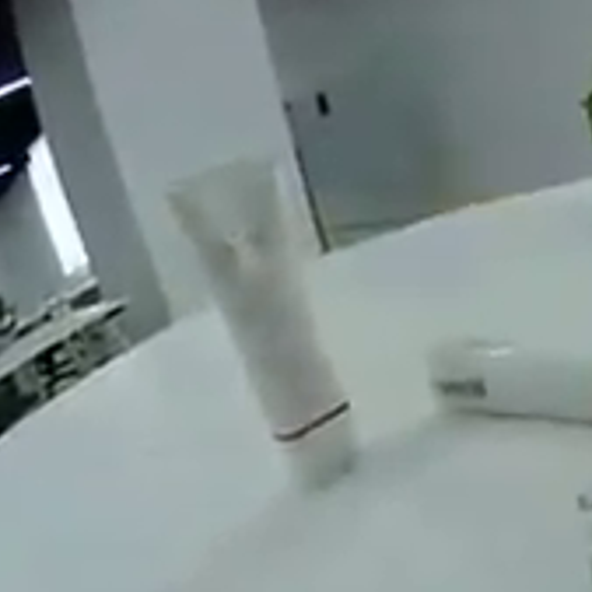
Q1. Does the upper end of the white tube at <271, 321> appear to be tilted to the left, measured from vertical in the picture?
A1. Yes.

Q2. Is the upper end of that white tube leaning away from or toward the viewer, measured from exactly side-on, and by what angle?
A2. Toward by 10 degrees.

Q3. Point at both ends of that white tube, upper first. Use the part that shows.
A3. <212, 168> and <335, 477>

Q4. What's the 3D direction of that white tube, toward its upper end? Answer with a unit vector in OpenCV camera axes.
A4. [-0.36, -0.92, -0.15]

